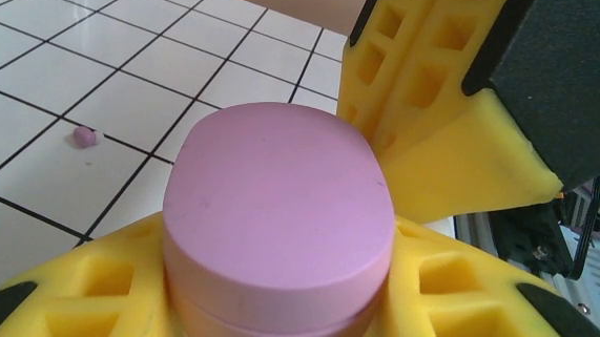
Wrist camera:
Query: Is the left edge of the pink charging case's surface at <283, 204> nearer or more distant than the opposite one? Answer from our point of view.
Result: nearer
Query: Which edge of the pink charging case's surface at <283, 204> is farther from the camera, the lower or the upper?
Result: the upper edge
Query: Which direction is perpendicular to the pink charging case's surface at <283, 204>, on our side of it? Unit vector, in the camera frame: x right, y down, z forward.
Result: x=0.13, y=-0.73, z=-0.67
